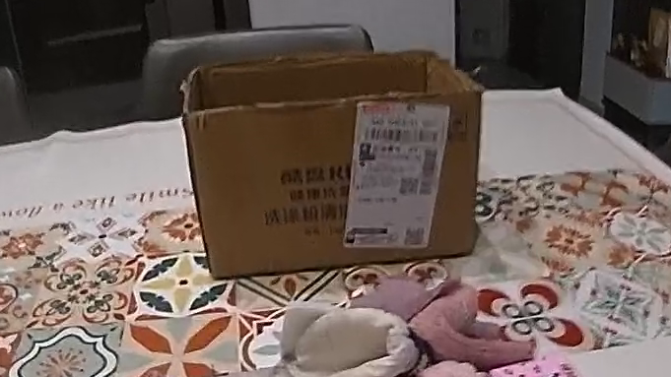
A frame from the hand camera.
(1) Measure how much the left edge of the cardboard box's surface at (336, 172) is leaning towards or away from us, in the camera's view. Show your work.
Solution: Normal (right, down, forward): [0.14, 0.44, -0.89]
Result: towards by 9 deg
